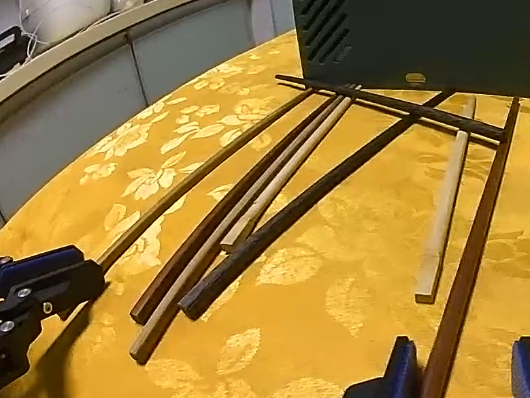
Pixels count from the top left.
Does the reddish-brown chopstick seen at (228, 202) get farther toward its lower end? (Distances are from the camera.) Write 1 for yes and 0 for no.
0
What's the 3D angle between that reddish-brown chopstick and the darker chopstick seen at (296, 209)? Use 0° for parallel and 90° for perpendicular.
15 degrees
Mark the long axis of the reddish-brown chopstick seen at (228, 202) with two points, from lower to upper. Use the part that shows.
(134, 321) and (336, 95)
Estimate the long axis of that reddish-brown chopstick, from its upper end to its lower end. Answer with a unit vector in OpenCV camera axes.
(-0.49, 0.56, -0.66)
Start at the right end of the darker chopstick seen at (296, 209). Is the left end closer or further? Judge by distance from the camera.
closer
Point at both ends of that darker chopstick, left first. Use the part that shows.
(184, 313) and (417, 115)
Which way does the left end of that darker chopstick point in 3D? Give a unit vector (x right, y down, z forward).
(-0.69, 0.52, -0.49)
